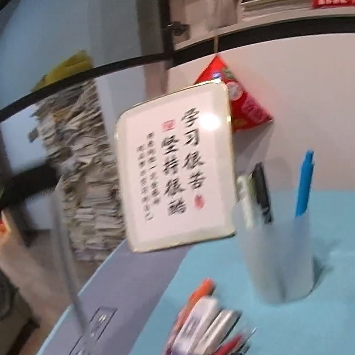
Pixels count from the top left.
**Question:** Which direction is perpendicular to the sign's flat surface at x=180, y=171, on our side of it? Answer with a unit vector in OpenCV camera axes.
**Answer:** (-0.39, -0.07, -0.92)

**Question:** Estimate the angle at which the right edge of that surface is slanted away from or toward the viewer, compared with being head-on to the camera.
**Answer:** toward the viewer by 23 degrees

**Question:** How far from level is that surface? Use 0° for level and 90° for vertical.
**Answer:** 65 degrees

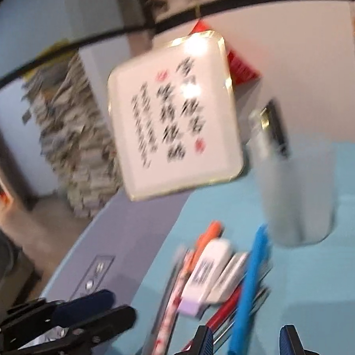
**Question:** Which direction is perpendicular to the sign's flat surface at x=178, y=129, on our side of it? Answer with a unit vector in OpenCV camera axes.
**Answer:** (-0.34, 0.09, -0.94)

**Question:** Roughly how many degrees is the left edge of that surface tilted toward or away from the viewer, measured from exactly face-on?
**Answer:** away from the viewer by 20 degrees

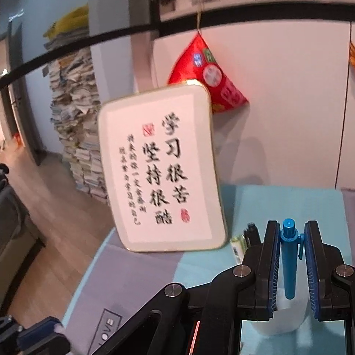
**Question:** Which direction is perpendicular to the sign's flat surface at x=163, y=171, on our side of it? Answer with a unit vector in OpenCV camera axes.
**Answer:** (-0.32, 0.19, -0.93)

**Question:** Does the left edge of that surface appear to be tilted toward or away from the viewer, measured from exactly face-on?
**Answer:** away from the viewer

